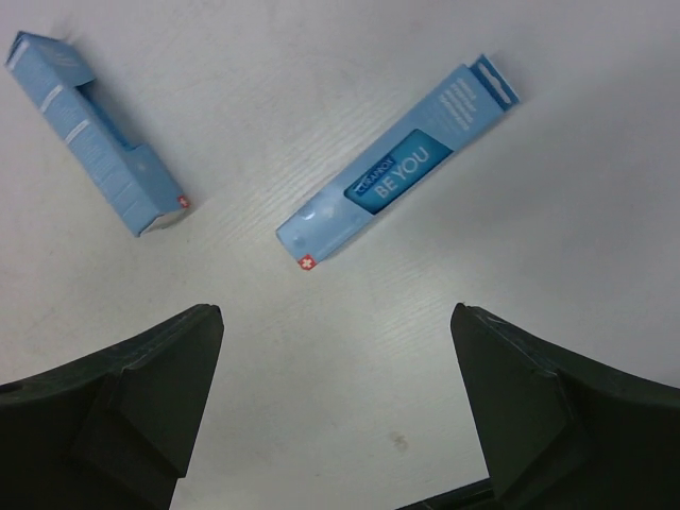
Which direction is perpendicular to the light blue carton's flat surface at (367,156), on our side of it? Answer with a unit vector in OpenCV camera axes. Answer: x=-0.24, y=0.24, z=-0.94
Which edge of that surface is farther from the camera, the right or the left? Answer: left
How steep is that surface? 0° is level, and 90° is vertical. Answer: 0 degrees
